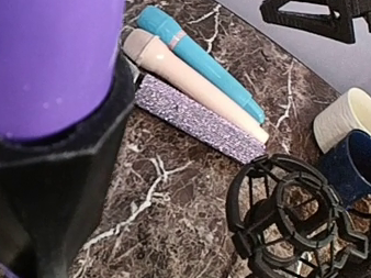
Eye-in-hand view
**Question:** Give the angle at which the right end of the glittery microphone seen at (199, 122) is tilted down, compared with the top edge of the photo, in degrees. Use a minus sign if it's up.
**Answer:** 29

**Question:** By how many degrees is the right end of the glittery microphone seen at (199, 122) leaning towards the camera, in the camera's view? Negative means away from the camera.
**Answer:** -15

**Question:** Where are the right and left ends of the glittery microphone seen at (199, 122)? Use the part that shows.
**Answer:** (261, 158) and (137, 88)

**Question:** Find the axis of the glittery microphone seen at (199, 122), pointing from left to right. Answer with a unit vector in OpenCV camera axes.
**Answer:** [0.85, 0.47, 0.23]

